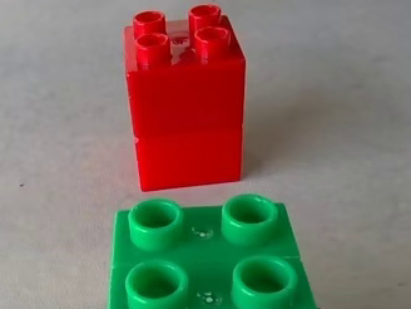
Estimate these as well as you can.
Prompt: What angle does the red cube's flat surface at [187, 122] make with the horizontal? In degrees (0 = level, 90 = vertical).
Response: 84 deg

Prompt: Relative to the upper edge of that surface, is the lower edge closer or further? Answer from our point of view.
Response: further

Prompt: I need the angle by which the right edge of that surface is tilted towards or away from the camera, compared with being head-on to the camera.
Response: away by 5 deg

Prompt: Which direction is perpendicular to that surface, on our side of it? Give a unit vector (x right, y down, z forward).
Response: x=0.11, y=0.47, z=-0.88

